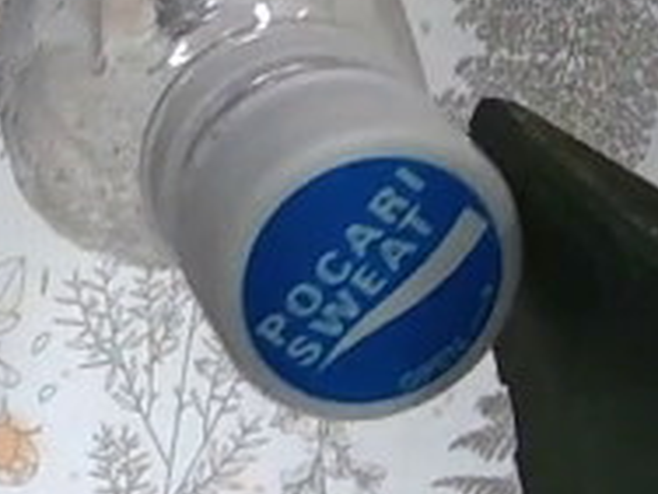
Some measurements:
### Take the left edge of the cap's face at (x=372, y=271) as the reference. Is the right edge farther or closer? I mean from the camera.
Farther.

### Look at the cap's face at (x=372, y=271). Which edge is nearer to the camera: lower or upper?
Upper.

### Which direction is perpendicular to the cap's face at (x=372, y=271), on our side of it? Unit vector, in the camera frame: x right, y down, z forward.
(0.21, 0.40, -0.89)

